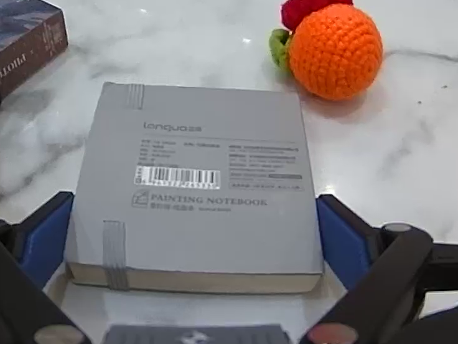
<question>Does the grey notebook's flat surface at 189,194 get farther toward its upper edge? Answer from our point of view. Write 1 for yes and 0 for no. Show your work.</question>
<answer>Normal (right, down, forward): [0.07, -0.57, -0.82]
Result: 1</answer>
